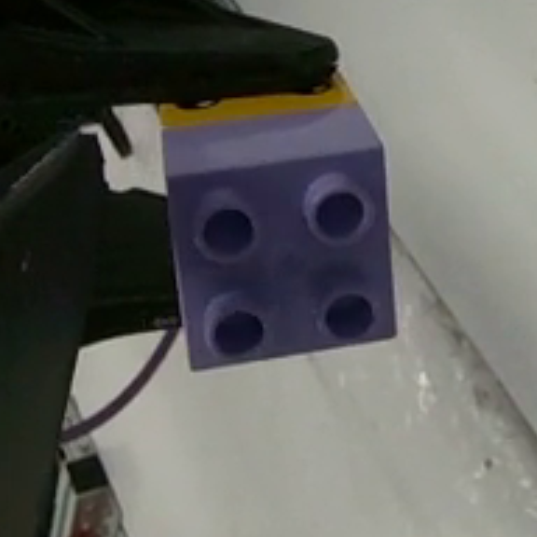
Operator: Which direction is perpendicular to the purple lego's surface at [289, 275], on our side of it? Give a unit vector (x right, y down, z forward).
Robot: x=0.04, y=0.39, z=-0.92
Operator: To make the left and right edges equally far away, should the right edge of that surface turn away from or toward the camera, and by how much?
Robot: Turn it 4° toward the camera
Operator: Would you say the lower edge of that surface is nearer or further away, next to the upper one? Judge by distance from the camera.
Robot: Further away
